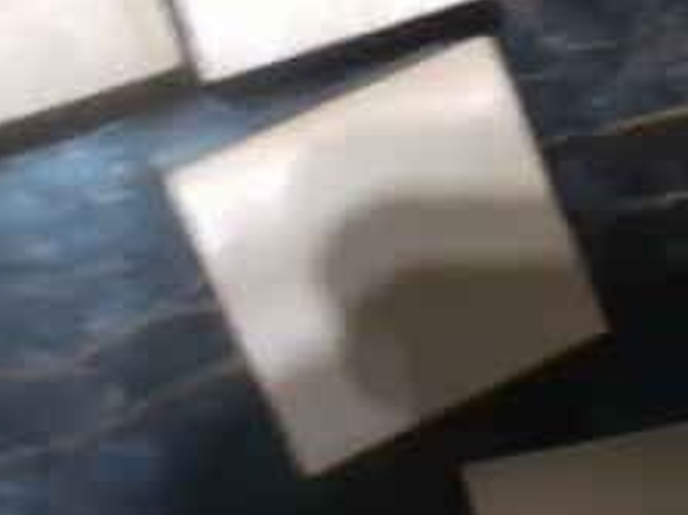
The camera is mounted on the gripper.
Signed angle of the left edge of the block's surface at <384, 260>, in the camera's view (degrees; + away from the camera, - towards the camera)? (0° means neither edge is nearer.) -7
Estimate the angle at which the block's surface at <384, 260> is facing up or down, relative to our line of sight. down by 6°
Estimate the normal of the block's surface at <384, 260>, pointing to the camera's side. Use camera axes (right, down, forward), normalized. [0.10, 0.09, -0.99]
